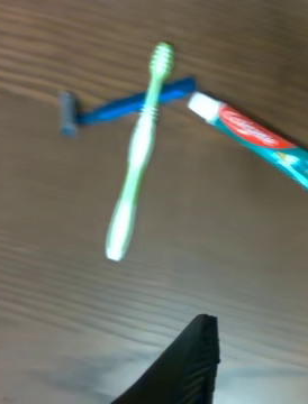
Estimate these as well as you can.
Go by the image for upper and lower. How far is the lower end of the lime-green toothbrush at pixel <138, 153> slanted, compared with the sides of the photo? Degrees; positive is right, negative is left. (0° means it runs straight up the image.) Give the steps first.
Ends: lower <113, 260>; upper <165, 43>
Result: -13
